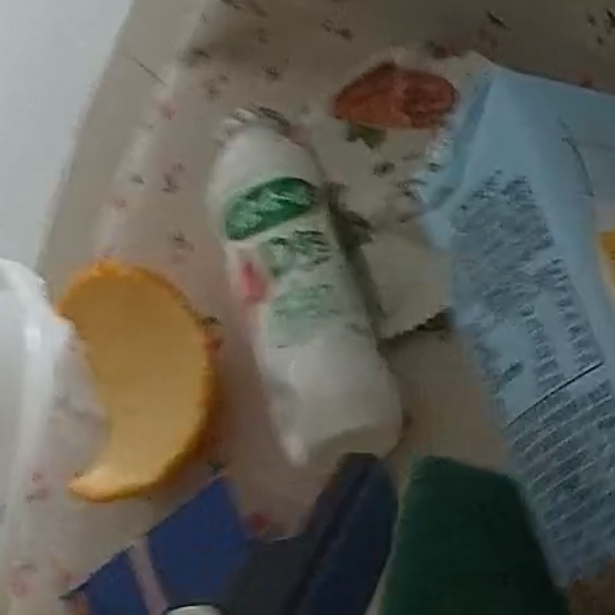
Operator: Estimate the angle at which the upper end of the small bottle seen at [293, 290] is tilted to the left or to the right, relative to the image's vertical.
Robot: 18° left.
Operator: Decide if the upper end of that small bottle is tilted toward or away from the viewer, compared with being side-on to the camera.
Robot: Away.
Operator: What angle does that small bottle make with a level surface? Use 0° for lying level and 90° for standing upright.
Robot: 1°.
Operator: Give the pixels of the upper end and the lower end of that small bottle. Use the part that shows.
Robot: [242, 111] and [354, 465]
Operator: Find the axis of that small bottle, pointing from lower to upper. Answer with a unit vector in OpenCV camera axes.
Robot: (-0.28, -0.82, 0.51)
